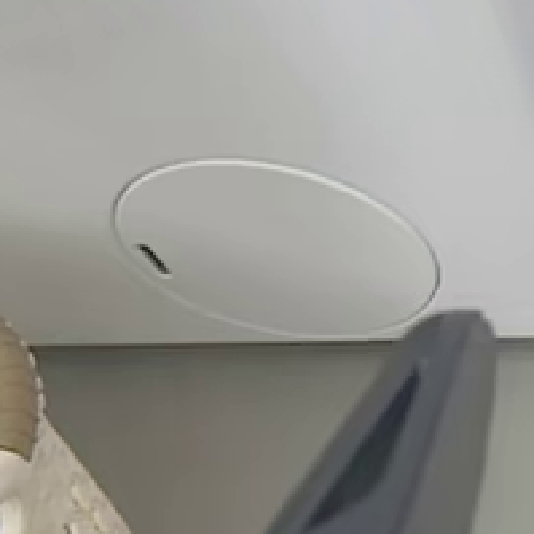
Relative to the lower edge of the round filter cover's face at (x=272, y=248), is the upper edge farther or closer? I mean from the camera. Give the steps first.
Normal (right, down, forward): [-0.23, 0.84, -0.48]
Result: closer
